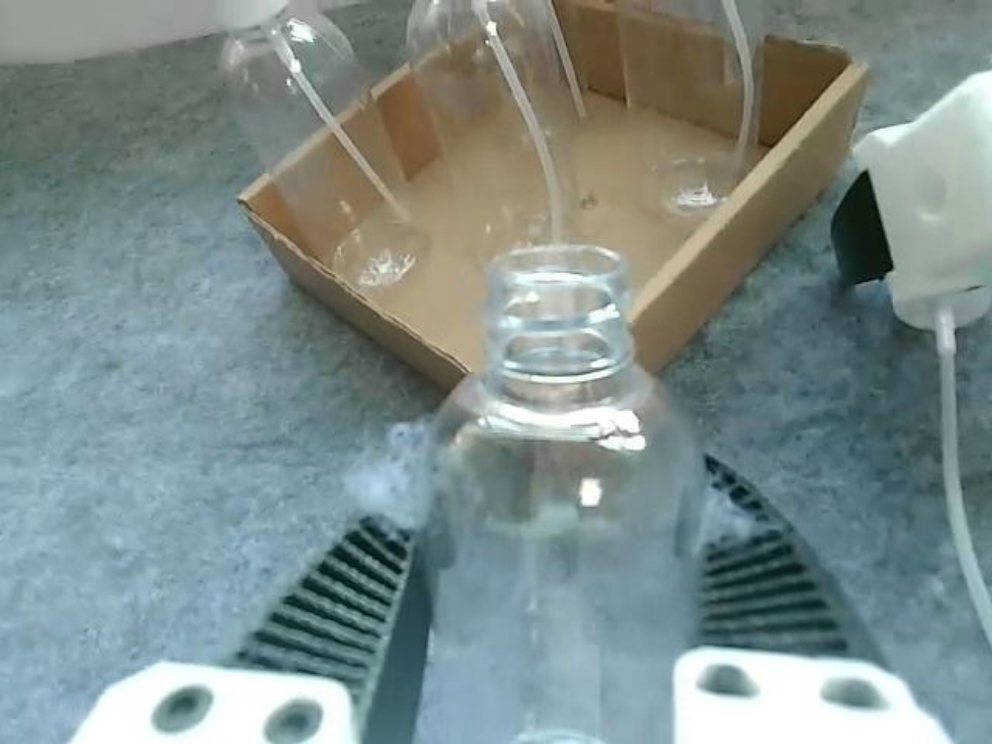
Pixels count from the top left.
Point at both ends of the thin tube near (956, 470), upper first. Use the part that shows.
(936, 308) and (974, 643)

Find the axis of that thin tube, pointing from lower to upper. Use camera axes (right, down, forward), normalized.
x=0.21, y=-0.84, z=0.50

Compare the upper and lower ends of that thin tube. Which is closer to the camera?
Lower.

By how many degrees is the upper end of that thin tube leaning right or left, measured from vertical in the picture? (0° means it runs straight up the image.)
6° left.

